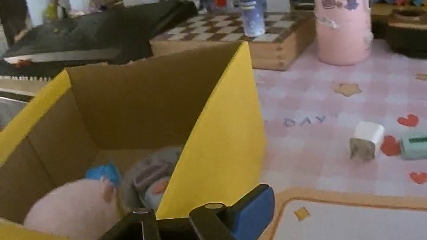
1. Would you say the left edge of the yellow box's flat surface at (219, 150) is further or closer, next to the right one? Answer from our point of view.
closer
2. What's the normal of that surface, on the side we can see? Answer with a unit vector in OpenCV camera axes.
(0.92, -0.06, -0.38)
